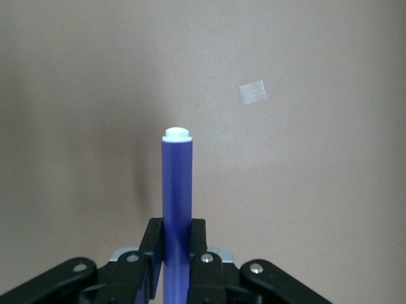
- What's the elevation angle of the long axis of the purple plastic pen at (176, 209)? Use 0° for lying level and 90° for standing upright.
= 3 degrees
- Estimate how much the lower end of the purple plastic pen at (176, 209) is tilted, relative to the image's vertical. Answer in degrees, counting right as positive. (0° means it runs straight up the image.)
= 1
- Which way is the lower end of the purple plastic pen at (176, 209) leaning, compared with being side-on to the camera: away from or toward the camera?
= away
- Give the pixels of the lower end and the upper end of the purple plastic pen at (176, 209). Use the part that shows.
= (177, 303) and (175, 127)
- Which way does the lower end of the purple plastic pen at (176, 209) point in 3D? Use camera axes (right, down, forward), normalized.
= [0.01, 1.00, 0.09]
